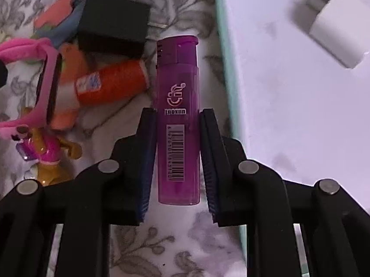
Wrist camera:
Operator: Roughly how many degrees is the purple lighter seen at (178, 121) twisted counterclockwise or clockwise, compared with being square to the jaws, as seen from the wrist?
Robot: counterclockwise by 2°
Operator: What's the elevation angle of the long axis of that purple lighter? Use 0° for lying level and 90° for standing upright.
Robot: 9°
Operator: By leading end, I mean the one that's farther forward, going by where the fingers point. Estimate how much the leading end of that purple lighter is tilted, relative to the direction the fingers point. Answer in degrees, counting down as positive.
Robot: -61
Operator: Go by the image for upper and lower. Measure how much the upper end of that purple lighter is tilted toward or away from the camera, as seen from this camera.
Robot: toward the camera by 2°
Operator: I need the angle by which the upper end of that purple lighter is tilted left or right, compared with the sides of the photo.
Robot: left by 2°
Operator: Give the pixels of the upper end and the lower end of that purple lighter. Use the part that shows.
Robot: (175, 36) and (181, 205)
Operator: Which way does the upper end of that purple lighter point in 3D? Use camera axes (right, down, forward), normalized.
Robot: [-0.03, -0.99, -0.09]
